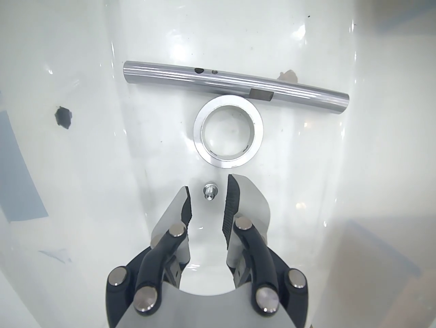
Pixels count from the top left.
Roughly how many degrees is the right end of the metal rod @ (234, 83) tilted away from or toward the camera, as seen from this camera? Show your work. Ends: right (347, 104); left (123, 69)
Axis, left to right (right, down, forward): [0.99, 0.13, 0.04]
Result: 5 deg away
